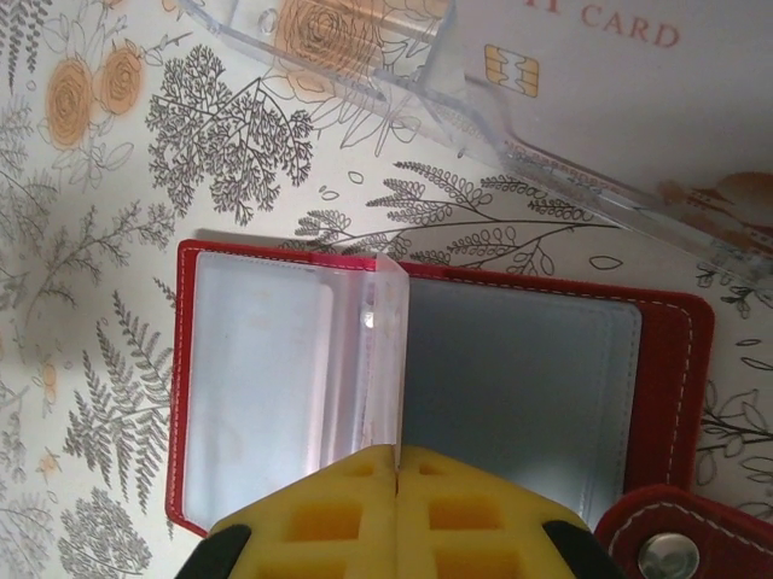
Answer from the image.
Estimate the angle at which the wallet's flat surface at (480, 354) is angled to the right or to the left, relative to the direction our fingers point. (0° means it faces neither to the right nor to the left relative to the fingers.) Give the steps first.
Normal (right, down, forward): [-0.50, 0.00, -0.87]
Fingers: [0.00, -0.42, 0.91]
Result: 32 degrees to the left
